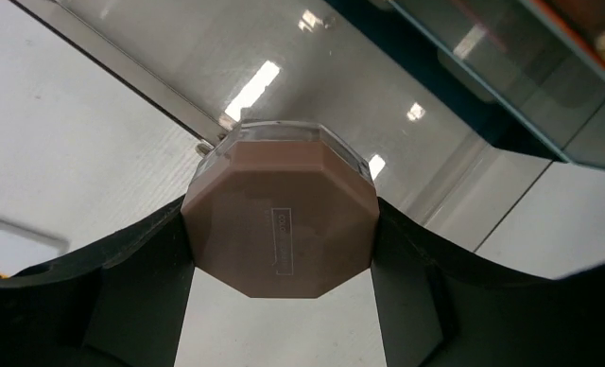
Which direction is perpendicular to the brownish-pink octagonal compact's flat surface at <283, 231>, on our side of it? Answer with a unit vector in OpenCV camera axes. x=0.00, y=0.59, z=-0.81
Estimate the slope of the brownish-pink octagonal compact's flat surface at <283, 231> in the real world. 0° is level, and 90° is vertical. 25°
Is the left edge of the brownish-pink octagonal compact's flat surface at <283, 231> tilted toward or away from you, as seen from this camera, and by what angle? away by 3°
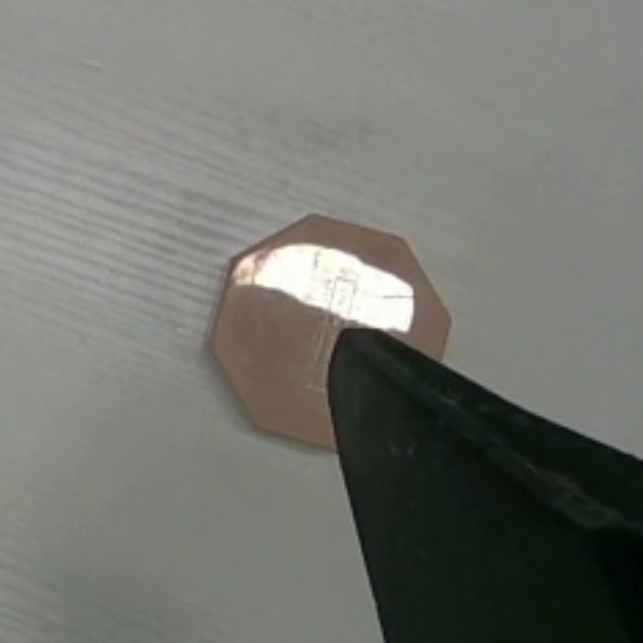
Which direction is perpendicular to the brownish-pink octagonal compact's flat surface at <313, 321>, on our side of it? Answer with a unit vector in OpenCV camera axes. x=0.15, y=-0.04, z=-0.99
